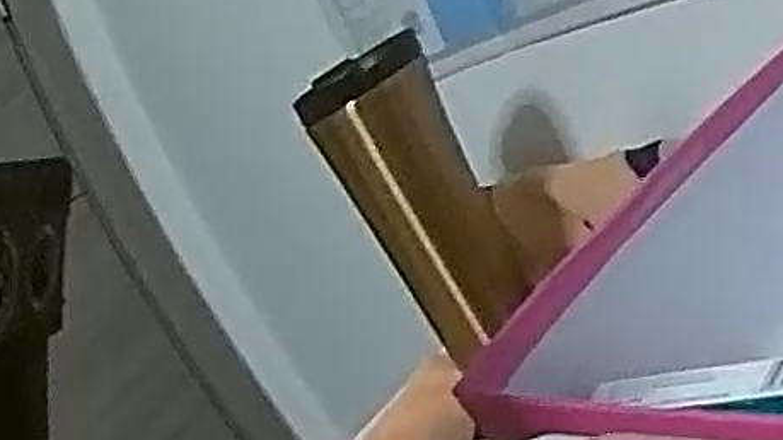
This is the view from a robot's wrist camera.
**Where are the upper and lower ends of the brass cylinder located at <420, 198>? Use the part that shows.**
<351, 55> and <496, 338>

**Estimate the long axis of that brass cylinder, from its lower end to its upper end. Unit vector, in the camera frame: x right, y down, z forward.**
x=-0.49, y=-0.83, z=-0.28

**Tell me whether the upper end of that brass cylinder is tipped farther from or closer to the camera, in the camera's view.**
closer

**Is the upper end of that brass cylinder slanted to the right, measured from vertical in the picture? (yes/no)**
no

